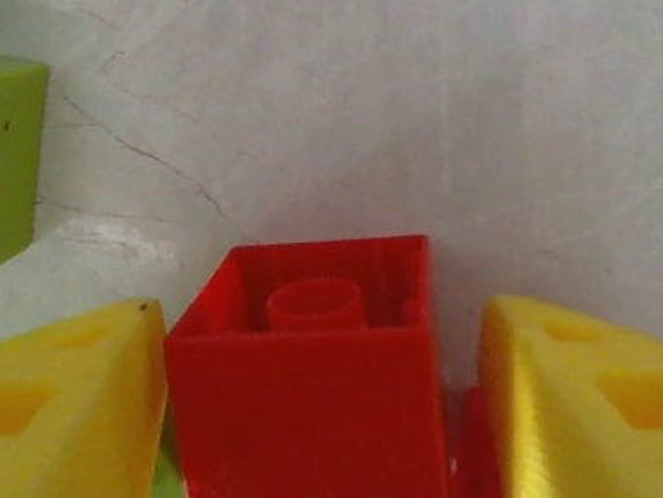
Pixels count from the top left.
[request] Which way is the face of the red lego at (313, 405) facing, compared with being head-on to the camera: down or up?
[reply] Down
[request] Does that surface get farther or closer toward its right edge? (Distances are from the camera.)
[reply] Closer
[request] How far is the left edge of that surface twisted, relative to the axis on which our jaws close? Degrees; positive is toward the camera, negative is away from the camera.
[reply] -7
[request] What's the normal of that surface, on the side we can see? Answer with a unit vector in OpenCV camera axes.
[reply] (-0.11, 0.33, -0.94)
